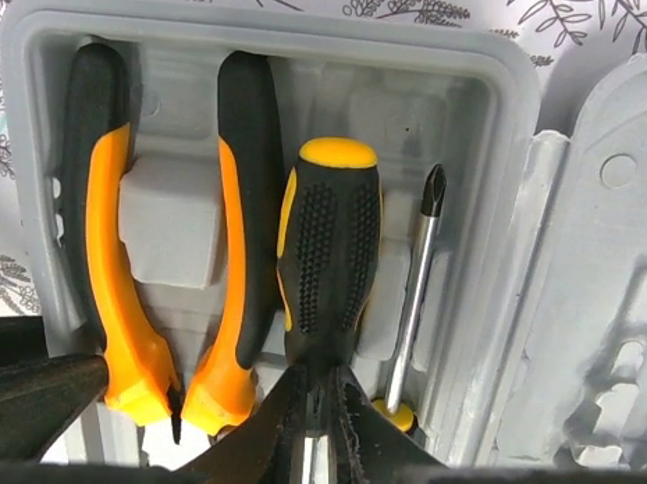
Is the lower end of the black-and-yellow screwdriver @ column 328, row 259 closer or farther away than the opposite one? Farther away
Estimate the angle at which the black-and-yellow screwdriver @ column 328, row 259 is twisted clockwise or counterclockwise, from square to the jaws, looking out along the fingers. CW by 6°
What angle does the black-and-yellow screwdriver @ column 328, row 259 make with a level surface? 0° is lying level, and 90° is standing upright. 2°
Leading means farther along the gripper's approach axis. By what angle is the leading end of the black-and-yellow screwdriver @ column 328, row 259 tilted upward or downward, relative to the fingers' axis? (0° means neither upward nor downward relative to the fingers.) Up by 68°
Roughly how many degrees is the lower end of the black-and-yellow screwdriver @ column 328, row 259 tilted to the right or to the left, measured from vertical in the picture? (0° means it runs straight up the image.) Left by 6°
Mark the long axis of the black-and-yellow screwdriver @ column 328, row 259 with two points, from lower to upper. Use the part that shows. column 315, row 376 and column 342, row 138
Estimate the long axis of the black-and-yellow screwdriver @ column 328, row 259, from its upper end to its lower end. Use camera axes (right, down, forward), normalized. x=-0.10, y=0.93, z=0.36
